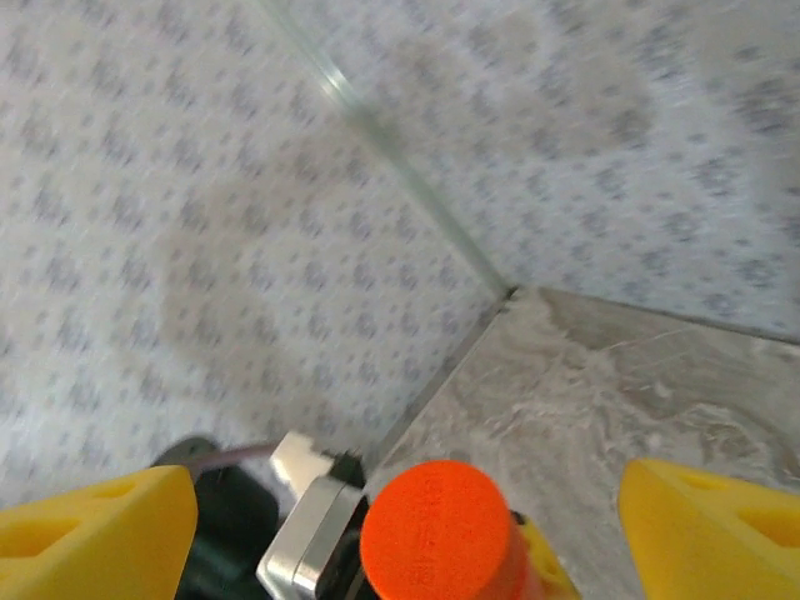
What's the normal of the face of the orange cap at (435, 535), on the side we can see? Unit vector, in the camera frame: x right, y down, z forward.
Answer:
[-0.23, -0.76, -0.61]
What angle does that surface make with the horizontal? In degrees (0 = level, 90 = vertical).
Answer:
26°.
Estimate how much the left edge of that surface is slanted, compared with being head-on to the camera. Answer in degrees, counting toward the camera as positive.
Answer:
-11
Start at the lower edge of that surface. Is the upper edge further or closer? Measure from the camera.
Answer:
Further.
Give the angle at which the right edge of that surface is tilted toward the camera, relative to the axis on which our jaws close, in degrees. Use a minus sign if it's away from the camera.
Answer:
12
